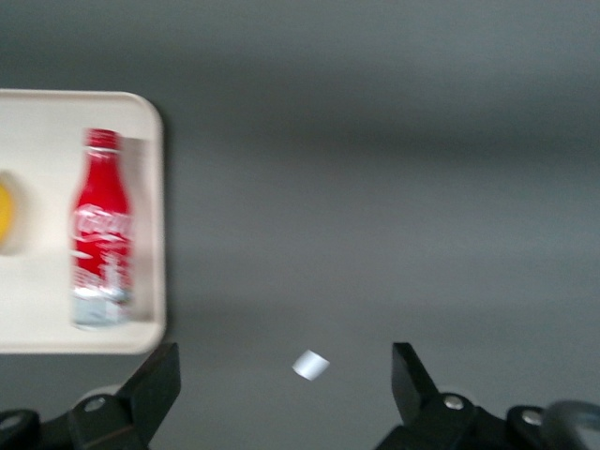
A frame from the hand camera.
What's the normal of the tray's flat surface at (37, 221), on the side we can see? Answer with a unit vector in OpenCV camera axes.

(0.04, 0.06, -1.00)

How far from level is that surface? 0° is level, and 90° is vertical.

0°

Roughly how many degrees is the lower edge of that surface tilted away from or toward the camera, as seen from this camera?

Away by 4°

